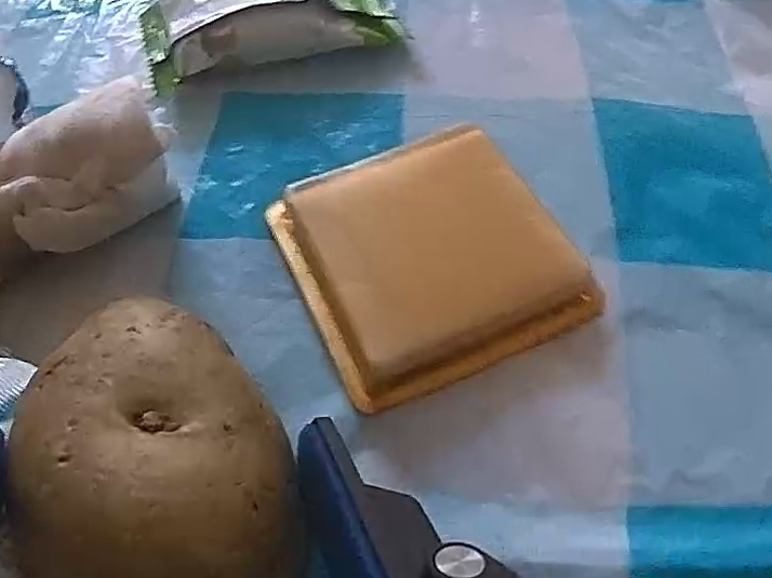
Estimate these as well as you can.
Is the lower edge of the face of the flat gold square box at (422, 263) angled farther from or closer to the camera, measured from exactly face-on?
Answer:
closer
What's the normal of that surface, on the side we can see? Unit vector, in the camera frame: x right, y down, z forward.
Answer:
x=-0.01, y=-0.54, z=-0.84
